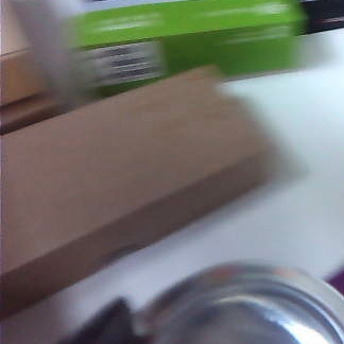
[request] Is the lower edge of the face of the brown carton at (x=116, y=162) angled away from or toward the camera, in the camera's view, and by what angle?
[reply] toward by 35°
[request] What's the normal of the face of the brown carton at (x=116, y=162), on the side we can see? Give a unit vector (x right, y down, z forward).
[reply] (-0.10, -0.55, -0.83)
